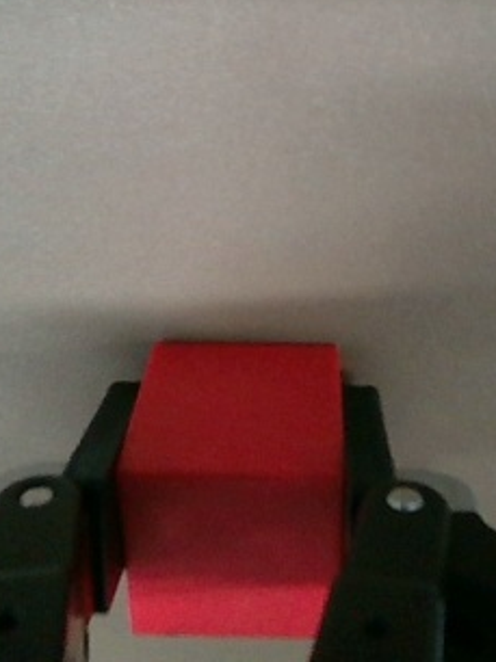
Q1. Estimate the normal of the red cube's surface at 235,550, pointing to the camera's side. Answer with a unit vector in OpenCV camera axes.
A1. [-0.07, 0.48, -0.87]

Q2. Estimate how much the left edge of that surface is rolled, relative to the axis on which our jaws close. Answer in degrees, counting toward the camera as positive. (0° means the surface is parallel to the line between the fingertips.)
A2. -2

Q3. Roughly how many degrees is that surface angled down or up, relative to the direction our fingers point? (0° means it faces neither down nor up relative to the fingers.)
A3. 12 deg down

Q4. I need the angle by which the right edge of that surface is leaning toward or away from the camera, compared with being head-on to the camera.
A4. 6 deg toward

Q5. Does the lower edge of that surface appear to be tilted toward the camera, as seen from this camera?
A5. No

